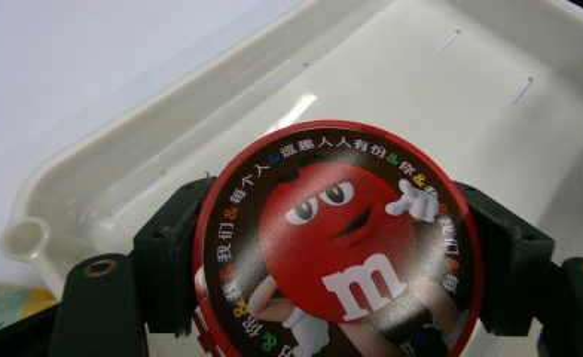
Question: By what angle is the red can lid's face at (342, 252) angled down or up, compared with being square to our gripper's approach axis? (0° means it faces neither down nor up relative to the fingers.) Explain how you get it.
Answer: Normal (right, down, forward): x=0.05, y=-0.30, z=-0.95
Fingers: x=0.01, y=-0.30, z=0.95
Result: Up by 35°

